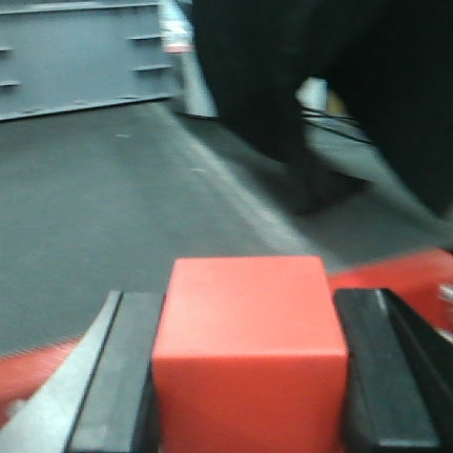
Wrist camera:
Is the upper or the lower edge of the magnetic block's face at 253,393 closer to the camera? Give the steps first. Normal (right, down, forward): [-0.05, 0.36, -0.93]
Result: the upper edge
